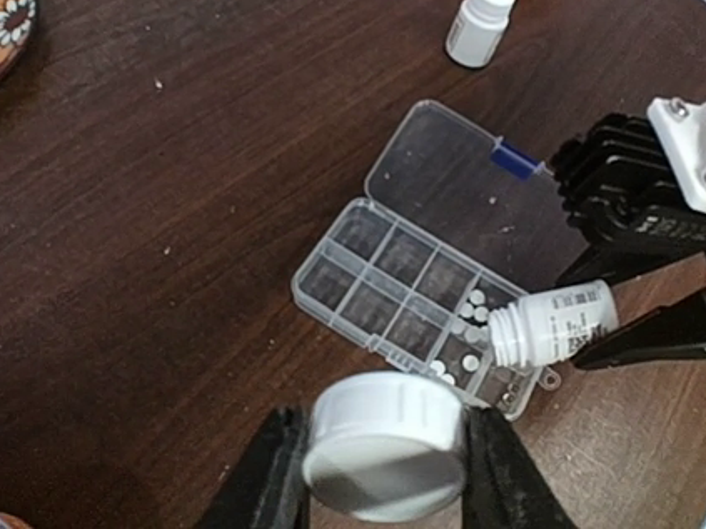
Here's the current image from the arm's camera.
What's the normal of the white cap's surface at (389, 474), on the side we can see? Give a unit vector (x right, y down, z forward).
[-0.09, 0.53, -0.84]
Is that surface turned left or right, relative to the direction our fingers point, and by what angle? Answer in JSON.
{"direction": "left", "degrees": 2}
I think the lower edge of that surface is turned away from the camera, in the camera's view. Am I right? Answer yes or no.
Yes.
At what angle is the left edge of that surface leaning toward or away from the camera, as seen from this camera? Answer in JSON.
{"direction": "away", "degrees": 3}
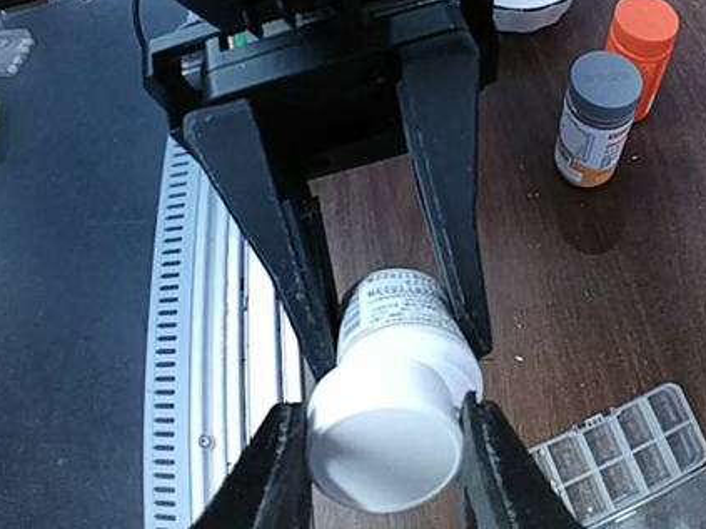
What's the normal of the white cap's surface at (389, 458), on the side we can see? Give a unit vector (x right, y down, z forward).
[-0.02, 0.34, -0.94]
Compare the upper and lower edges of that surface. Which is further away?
Lower.
